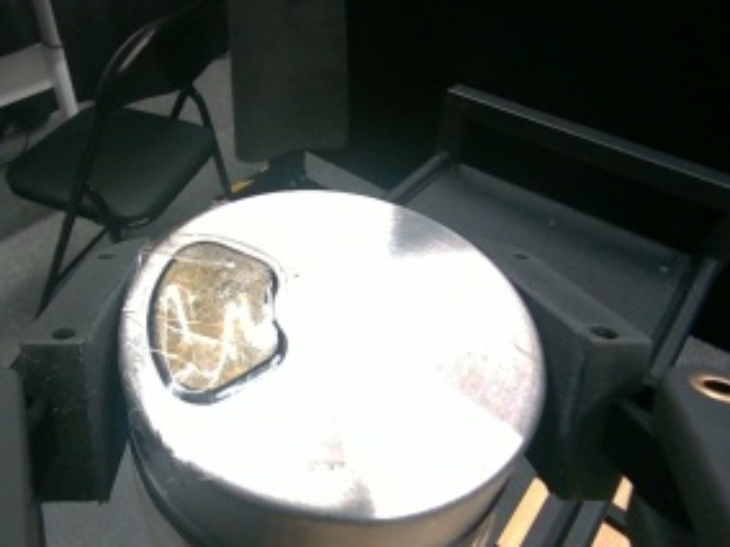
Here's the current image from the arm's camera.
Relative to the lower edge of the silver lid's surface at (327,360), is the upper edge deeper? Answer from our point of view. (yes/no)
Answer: Yes.
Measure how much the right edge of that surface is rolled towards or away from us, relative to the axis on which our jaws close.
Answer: 1° away.
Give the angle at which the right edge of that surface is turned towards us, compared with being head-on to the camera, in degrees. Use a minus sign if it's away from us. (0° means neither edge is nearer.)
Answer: -7
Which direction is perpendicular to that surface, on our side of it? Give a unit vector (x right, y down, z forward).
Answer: (0.15, -0.66, -0.74)
